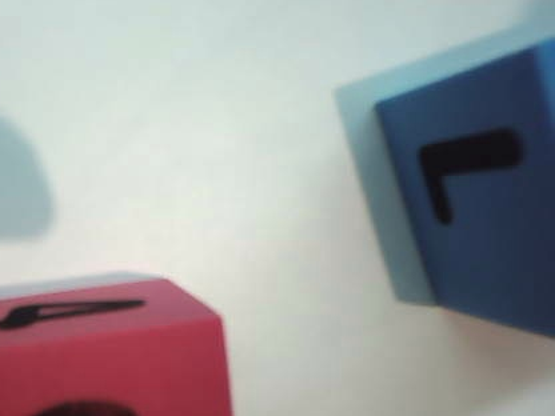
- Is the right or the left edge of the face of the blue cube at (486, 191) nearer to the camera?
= The right edge
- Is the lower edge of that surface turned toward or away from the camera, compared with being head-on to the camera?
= Away from the camera
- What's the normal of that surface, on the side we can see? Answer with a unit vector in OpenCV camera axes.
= [-0.90, 0.32, -0.30]
